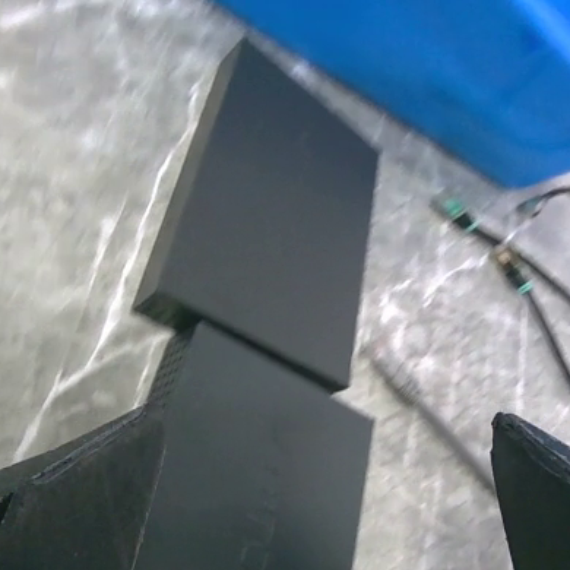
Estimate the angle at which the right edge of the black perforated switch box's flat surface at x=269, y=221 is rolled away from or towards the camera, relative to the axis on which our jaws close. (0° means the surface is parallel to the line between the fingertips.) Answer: Away by 43 degrees.
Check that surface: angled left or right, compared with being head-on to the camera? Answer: Right.
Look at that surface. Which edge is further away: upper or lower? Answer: Upper.
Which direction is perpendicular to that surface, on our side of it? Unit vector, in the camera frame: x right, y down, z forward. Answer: x=0.60, y=-0.36, z=-0.71
